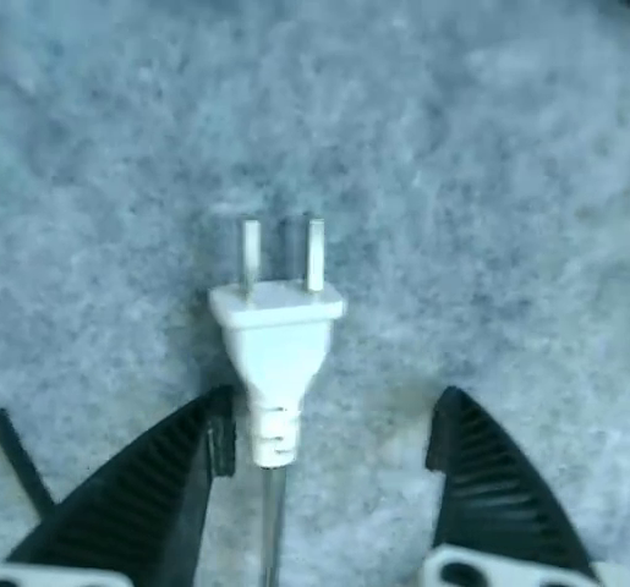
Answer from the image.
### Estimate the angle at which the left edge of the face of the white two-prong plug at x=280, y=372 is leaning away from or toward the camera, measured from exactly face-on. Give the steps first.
Normal (right, down, forward): x=0.18, y=0.36, z=-0.91
Result: 8 degrees toward

